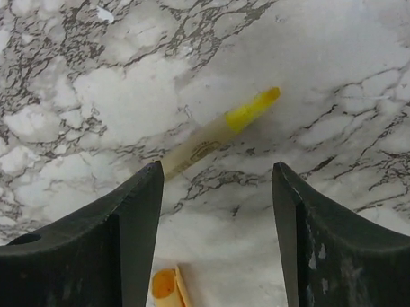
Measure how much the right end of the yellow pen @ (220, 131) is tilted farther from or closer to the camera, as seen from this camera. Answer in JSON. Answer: {"direction": "closer", "degrees": 25}
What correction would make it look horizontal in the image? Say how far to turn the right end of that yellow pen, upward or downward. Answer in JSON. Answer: {"turn": "down", "degrees": 35}
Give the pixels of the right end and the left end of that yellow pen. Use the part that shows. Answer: (279, 90) and (160, 172)
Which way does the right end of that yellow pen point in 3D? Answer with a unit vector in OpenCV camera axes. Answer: x=0.73, y=-0.49, z=-0.47
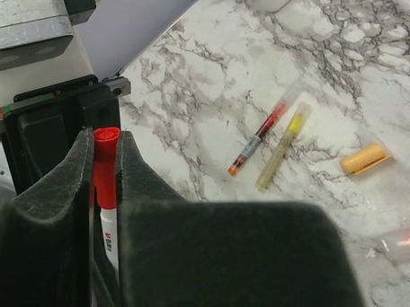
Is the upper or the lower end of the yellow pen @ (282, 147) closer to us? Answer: The lower end.
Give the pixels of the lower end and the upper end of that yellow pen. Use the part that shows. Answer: (258, 189) and (307, 104)
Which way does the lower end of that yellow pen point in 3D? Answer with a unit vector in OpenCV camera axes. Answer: x=-0.52, y=0.84, z=-0.16
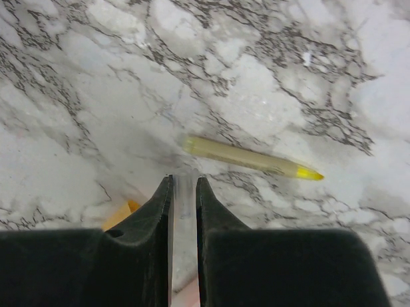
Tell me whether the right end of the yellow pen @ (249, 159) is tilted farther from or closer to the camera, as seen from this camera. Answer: Farther.
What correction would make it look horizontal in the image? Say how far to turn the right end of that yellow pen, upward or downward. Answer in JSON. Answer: {"turn": "up", "degrees": 14}
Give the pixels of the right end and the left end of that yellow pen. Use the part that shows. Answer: (322, 178) and (183, 142)
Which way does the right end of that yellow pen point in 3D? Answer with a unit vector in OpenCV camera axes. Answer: x=0.94, y=0.24, z=0.26
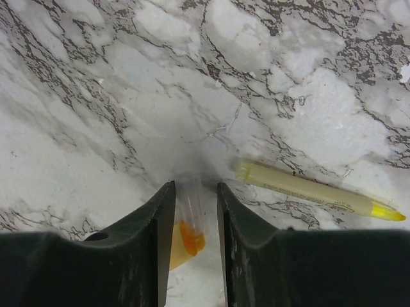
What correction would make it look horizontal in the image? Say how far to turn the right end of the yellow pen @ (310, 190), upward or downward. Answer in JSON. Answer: {"turn": "up", "degrees": 17}
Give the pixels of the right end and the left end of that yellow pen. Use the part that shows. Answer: (405, 219) and (236, 168)
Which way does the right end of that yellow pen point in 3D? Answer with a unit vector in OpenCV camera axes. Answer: x=0.95, y=0.29, z=0.06
